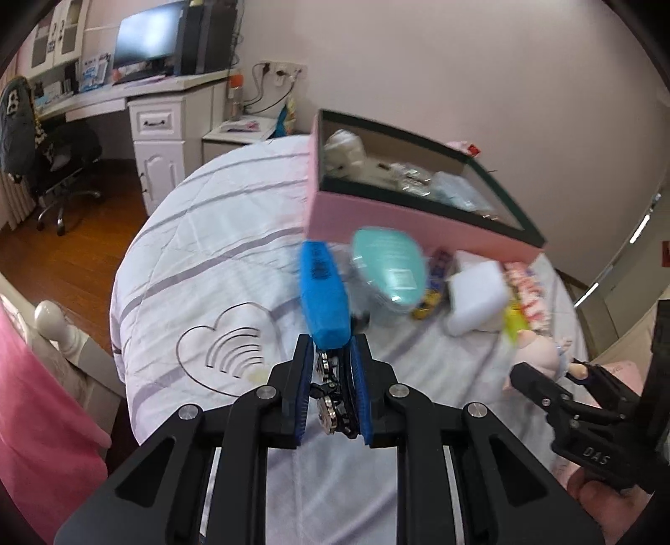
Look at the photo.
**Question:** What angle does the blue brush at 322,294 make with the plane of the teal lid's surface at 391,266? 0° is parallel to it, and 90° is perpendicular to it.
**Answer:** 17°

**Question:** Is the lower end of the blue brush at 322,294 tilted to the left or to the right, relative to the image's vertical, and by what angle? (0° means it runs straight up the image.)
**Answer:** to the right by 13°

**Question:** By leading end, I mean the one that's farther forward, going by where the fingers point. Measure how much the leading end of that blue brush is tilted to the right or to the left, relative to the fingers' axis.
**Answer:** to the left by 10°

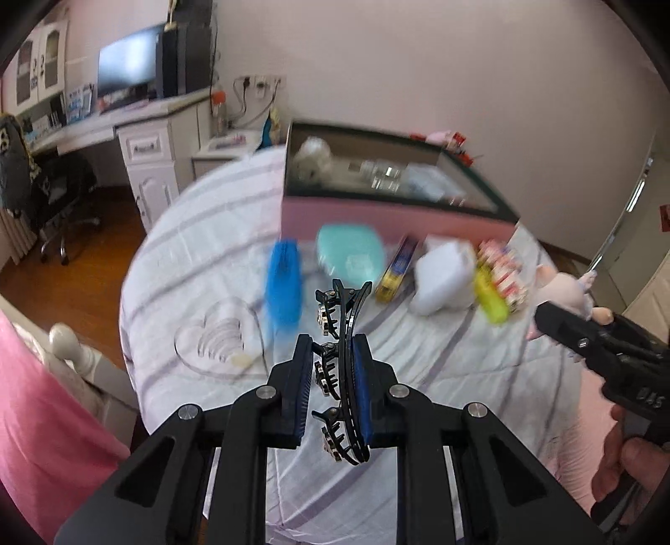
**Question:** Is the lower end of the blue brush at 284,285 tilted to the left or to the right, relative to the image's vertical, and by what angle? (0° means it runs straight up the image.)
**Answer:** to the right by 2°

